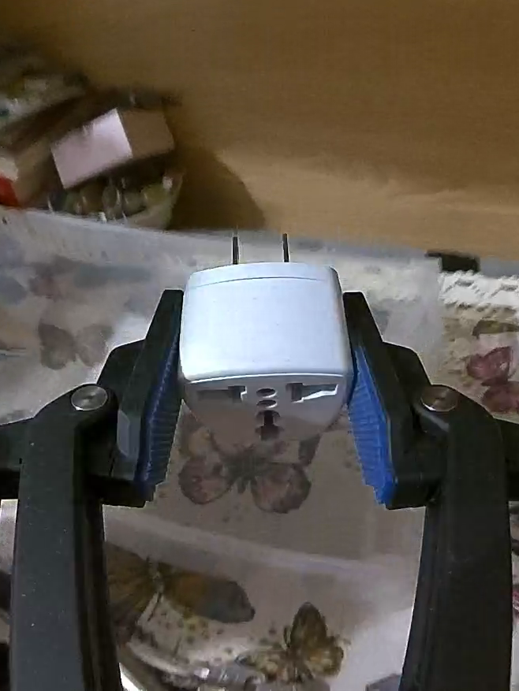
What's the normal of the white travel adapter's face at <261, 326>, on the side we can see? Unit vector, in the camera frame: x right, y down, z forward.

(-0.10, -0.54, -0.84)

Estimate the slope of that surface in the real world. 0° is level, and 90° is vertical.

8 degrees

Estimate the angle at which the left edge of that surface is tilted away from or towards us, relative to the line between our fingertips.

Away by 6 degrees

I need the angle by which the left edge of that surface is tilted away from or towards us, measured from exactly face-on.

Away by 7 degrees

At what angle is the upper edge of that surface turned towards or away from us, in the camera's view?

Away by 35 degrees

